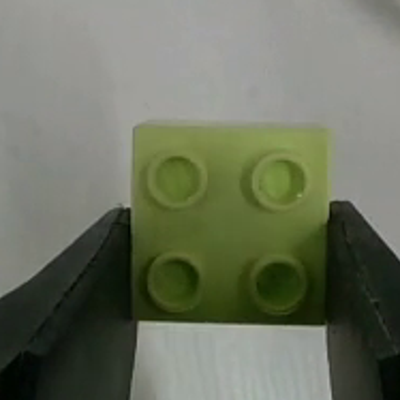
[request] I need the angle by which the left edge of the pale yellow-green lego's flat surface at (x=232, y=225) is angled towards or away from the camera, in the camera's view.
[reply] towards by 2°
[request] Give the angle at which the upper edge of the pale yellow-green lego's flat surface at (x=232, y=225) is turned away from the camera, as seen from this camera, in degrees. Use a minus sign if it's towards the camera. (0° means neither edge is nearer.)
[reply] -4
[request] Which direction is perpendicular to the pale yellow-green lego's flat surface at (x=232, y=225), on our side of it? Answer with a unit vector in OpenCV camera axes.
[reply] (-0.01, 0.04, -1.00)
